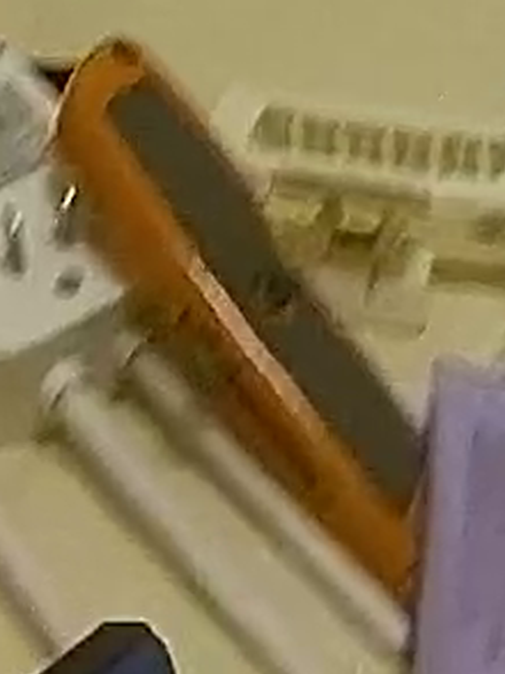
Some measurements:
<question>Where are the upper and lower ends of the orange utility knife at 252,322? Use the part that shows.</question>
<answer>79,58 and 432,581</answer>
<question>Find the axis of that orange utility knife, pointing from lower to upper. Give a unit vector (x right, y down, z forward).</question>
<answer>(-0.54, -0.80, 0.24)</answer>
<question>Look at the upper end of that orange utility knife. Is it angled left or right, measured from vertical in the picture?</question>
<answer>left</answer>
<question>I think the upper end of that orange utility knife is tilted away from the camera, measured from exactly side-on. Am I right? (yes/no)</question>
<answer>yes</answer>
